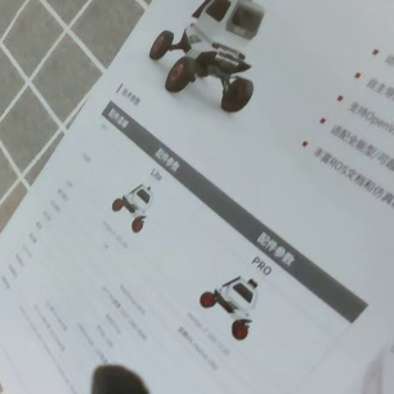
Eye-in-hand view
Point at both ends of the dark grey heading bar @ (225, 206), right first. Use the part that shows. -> (358, 316) and (105, 107)
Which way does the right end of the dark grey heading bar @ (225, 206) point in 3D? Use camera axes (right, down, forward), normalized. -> x=0.59, y=0.53, z=-0.61
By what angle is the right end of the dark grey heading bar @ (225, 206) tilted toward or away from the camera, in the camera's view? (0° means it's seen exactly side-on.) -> 37 degrees toward
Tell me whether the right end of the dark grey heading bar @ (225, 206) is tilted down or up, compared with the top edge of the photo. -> down
